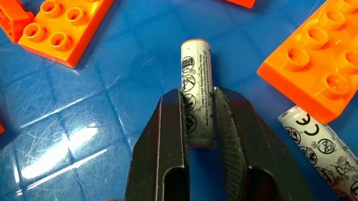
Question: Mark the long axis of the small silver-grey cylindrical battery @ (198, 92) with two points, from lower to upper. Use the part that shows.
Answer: (200, 147) and (195, 39)

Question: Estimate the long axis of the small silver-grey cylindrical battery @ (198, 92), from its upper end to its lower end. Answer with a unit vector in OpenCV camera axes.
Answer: (0.01, 0.93, -0.36)

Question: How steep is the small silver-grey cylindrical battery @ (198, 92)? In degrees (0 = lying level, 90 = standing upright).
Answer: 4 degrees.

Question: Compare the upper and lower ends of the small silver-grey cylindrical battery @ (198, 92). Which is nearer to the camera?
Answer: Lower.

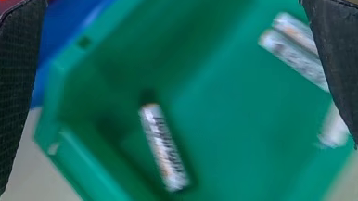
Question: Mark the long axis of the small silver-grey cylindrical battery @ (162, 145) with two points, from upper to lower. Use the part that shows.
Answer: (146, 104) and (179, 190)

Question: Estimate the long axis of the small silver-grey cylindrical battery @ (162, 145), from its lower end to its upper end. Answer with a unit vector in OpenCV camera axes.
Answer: (-0.38, -0.87, 0.32)

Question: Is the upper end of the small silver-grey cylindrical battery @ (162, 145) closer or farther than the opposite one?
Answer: Farther.

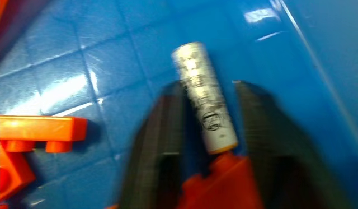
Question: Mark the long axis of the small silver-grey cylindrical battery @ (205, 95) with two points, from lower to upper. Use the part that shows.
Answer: (224, 151) and (187, 43)

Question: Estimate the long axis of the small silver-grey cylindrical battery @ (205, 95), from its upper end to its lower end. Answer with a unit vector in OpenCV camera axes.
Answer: (0.28, 0.94, -0.20)

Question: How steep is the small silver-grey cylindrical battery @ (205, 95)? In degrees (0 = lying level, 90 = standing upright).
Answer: 5 degrees.

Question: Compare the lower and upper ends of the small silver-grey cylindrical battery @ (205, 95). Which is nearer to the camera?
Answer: Lower.

